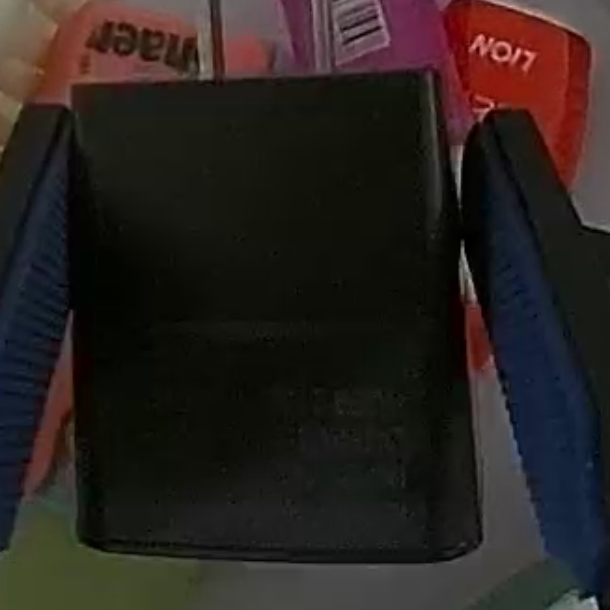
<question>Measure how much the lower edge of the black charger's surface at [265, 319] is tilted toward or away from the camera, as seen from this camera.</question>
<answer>toward the camera by 2°</answer>
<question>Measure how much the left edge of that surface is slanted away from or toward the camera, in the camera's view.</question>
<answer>away from the camera by 9°</answer>
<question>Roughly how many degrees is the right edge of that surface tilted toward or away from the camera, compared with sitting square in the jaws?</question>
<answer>toward the camera by 9°</answer>
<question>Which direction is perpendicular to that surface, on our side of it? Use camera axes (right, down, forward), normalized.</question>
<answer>[-0.12, -0.05, -0.99]</answer>
